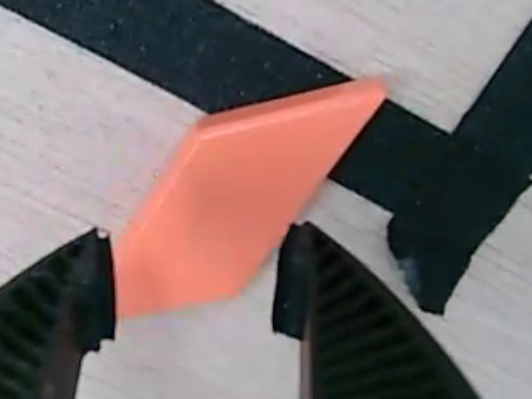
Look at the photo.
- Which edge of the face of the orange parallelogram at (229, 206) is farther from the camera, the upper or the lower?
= the lower edge
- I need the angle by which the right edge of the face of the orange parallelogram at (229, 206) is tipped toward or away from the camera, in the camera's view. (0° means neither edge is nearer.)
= away from the camera by 4°
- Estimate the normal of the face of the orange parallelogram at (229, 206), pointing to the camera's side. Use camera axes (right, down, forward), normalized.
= [0.11, 0.48, -0.87]
